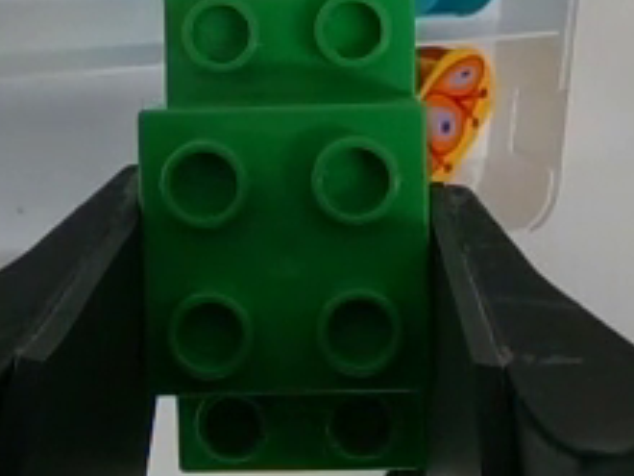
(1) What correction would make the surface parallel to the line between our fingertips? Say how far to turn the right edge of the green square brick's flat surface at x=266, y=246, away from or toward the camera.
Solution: 0 deg
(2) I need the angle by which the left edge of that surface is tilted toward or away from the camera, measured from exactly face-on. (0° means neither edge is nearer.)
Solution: 3 deg away
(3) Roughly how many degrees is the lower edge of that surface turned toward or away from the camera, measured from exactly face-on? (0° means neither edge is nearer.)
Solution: 12 deg away
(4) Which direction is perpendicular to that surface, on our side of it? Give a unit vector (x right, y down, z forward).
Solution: (-0.01, 0.20, -0.98)
